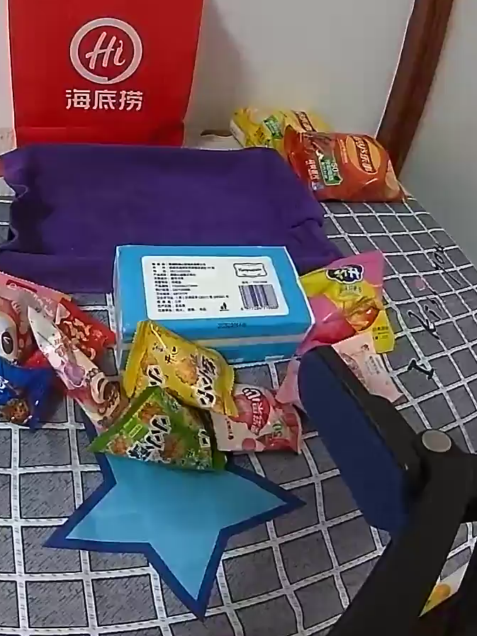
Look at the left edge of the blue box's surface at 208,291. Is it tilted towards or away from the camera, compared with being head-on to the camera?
Towards
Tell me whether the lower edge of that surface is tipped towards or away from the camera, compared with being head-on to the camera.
Towards
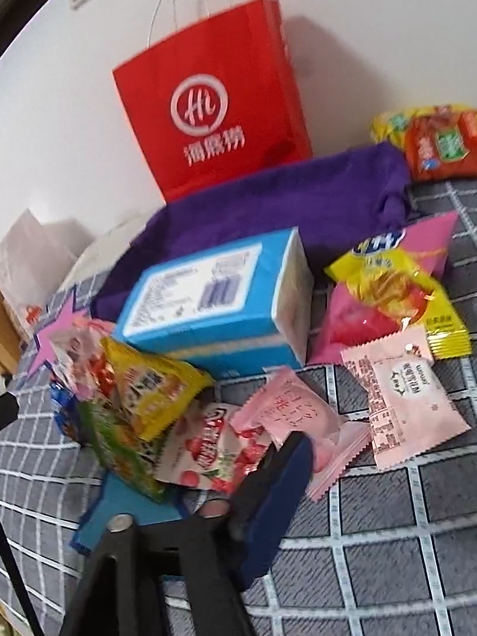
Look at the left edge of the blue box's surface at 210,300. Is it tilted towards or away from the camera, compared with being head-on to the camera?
Away
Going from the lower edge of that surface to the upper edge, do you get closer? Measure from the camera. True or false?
False
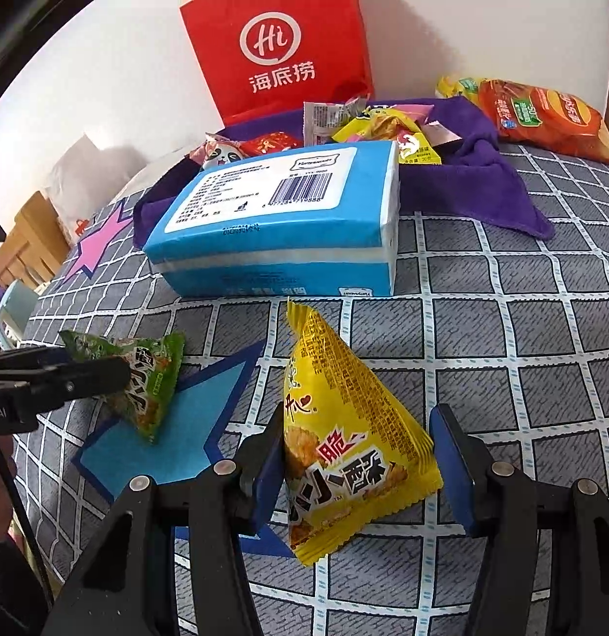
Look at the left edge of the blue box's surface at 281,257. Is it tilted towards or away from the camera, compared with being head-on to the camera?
Away
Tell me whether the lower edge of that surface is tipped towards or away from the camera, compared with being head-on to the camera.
Away
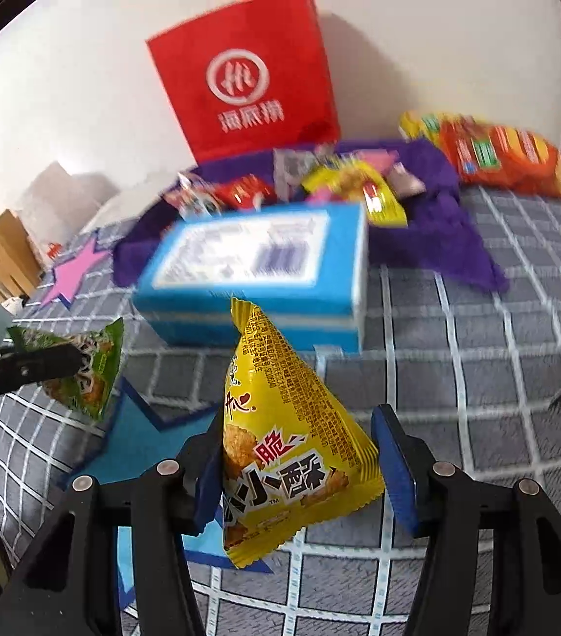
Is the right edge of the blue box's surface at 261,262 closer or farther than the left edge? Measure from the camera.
Closer
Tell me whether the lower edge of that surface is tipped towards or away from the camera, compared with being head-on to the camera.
Towards
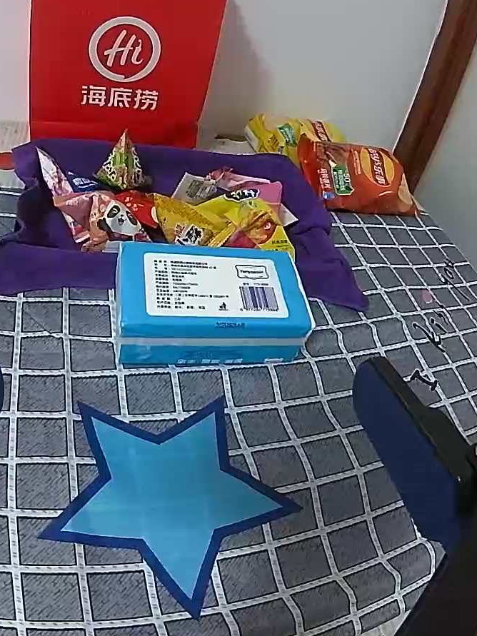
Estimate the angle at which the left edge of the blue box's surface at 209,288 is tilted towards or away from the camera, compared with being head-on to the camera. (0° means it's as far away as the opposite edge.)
Towards by 16°
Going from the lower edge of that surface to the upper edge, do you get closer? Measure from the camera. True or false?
False
